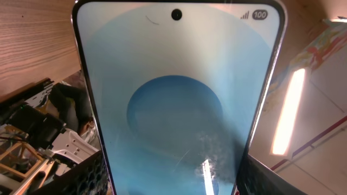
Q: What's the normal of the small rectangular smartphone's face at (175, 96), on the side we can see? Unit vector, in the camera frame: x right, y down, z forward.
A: x=-0.04, y=0.42, z=-0.91
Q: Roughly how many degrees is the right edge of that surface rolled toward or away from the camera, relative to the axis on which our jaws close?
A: 2 deg toward
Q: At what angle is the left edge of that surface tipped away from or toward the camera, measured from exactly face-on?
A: 2 deg away
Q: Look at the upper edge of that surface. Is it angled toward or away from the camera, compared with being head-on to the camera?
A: Toward
